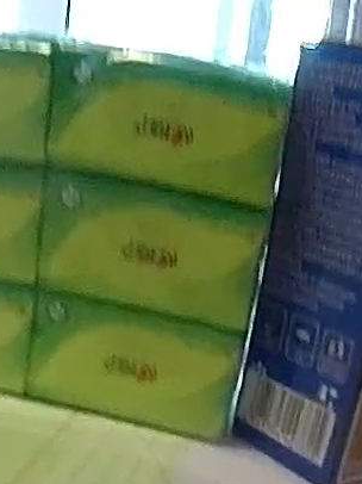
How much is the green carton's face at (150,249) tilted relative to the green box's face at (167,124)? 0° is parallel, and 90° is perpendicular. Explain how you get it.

Normal (right, down, forward): [-0.14, 0.16, -0.98]
Other normal: [-0.15, 0.15, -0.98]
Result: 1 degree.

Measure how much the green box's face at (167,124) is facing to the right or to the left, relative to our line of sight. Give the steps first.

Normal (right, down, forward): [-0.15, 0.15, -0.98]
Result: To the left by 9 degrees.

